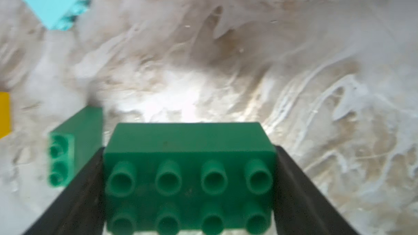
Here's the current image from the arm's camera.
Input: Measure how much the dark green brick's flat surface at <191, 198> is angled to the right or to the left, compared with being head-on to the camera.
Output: 6 degrees right
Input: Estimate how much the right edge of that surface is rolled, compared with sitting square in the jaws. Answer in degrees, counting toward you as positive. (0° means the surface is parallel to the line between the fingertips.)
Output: -5
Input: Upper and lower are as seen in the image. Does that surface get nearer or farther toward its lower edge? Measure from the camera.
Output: Farther
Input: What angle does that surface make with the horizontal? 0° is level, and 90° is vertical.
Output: 12 degrees
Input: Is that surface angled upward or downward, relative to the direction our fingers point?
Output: Up
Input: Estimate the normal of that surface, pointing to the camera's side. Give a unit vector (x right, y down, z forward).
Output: x=0.15, y=0.42, z=-0.90
